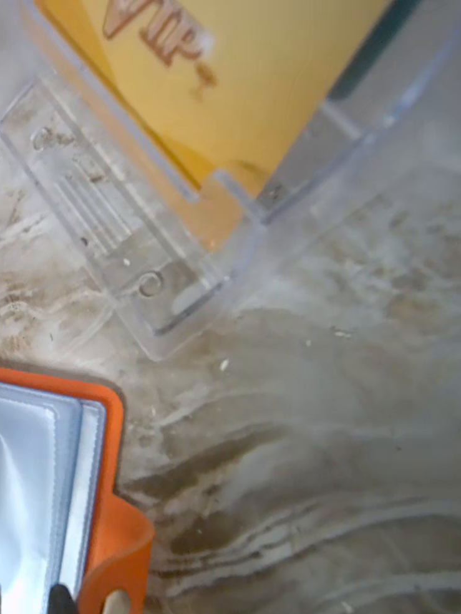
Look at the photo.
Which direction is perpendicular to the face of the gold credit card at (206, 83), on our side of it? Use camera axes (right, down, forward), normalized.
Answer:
x=-0.67, y=0.39, z=-0.63
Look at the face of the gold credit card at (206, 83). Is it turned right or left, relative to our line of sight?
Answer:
Left.
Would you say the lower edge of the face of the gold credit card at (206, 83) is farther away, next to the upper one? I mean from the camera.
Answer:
Yes.
